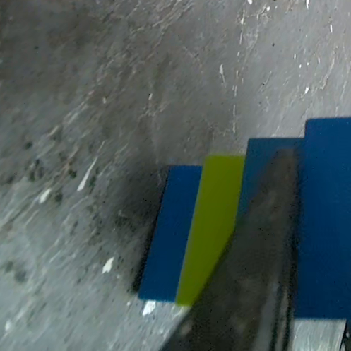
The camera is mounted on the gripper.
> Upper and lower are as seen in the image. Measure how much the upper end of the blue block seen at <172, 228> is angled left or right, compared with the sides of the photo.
Right by 14 deg.
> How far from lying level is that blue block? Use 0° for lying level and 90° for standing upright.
1 deg.
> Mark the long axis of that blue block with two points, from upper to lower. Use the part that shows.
<188, 164> and <153, 300>
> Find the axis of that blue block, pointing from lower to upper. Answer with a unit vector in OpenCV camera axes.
[0.21, -0.98, 0.04]
